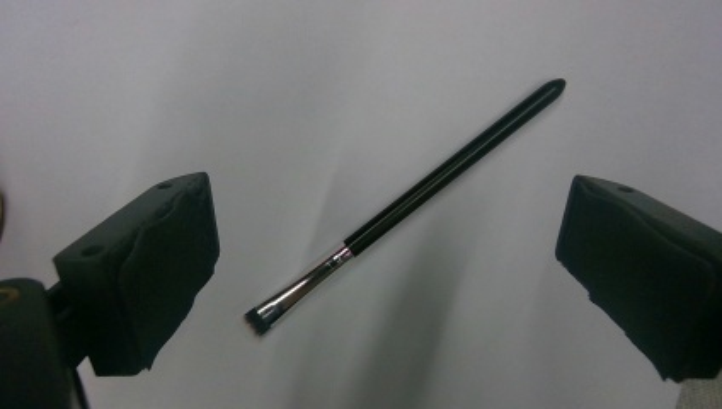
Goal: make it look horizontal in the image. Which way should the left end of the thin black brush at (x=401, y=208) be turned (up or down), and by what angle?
Turn it up by 38°.
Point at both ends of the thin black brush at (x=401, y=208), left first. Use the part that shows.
(x=251, y=327) and (x=563, y=80)
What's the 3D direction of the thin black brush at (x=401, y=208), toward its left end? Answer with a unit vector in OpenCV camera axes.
(-0.79, 0.62, -0.02)
